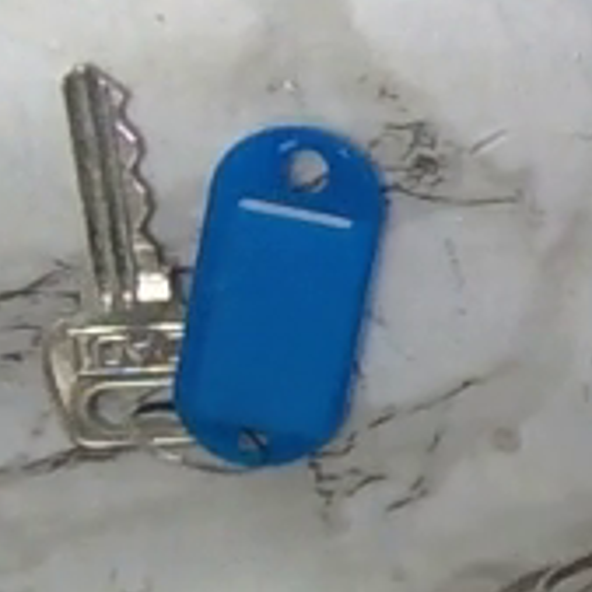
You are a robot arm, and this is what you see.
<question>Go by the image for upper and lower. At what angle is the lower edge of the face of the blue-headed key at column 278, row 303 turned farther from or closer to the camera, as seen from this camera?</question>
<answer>farther from the camera by 12°</answer>
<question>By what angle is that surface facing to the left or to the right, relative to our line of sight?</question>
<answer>to the left by 10°</answer>
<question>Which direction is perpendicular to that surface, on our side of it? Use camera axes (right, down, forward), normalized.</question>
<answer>[-0.17, 0.20, -0.96]</answer>
